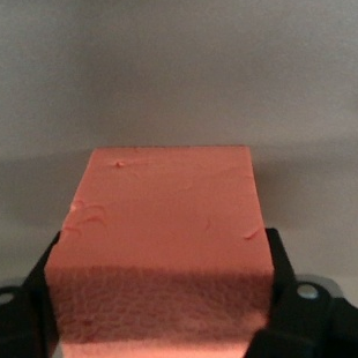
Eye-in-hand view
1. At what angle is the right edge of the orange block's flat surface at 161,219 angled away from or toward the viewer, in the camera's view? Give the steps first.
Normal (right, down, forward): [-0.02, -0.82, -0.58]
Result: toward the viewer by 4°
